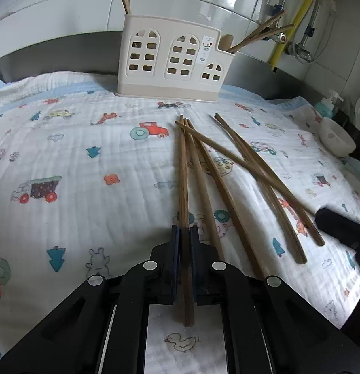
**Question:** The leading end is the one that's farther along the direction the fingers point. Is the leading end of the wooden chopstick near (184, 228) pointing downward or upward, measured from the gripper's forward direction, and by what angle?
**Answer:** Up by 37 degrees.

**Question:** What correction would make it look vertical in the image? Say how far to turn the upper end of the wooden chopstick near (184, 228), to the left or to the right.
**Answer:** Turn it right by 2 degrees.

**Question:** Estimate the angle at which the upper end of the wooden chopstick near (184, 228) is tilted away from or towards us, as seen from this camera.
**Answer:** Away by 34 degrees.

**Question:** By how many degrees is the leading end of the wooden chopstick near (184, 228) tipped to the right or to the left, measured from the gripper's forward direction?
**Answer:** Left by 2 degrees.

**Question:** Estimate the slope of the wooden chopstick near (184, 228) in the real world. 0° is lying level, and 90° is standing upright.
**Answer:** 2 degrees.

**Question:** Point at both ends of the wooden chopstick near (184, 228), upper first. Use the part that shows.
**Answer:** (181, 128) and (188, 326)

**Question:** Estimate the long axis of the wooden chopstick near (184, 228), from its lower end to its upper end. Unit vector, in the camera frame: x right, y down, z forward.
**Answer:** (-0.01, -0.79, 0.61)

